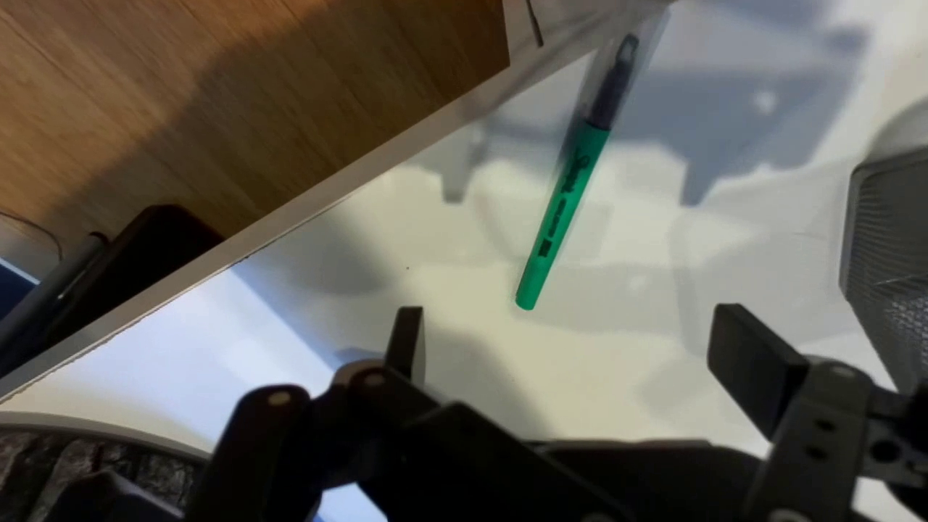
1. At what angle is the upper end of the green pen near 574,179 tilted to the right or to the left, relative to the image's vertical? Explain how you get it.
Ends: upper 632,35; lower 522,308
Result: 22 degrees right
